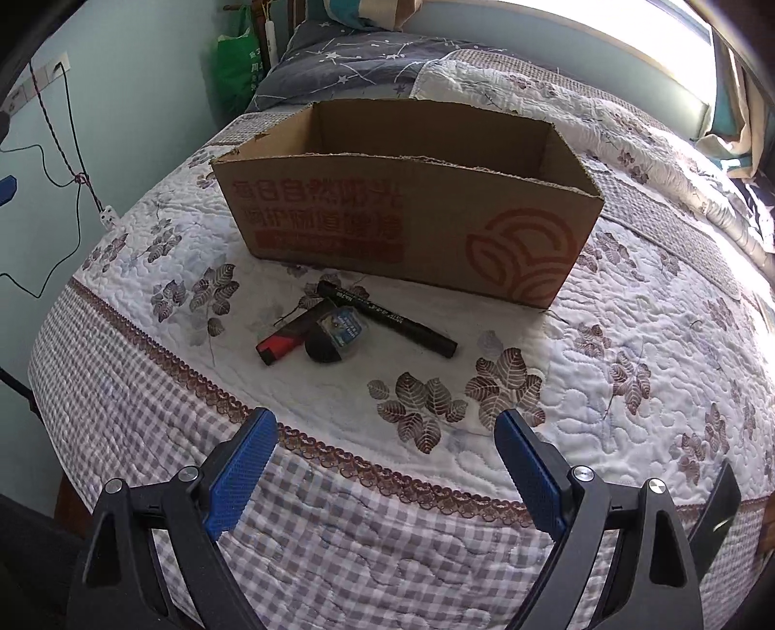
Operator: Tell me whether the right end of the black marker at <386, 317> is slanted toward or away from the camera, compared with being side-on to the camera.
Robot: Toward.
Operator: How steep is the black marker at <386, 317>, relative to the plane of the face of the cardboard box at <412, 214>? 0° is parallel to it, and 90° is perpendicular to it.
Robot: 16°.
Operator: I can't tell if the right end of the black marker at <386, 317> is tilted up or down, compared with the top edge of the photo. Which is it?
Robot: Down.
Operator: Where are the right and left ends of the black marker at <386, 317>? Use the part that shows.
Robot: <454, 352> and <317, 284>
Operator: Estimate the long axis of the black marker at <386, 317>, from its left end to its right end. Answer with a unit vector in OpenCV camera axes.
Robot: [0.86, 0.43, -0.27]
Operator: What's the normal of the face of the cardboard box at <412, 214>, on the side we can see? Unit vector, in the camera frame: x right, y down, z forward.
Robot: [-0.25, 0.80, -0.54]
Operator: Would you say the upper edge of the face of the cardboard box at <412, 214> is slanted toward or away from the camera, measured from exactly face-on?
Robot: Toward.
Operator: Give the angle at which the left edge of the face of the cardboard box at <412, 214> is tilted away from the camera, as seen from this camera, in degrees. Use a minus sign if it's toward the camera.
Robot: 14
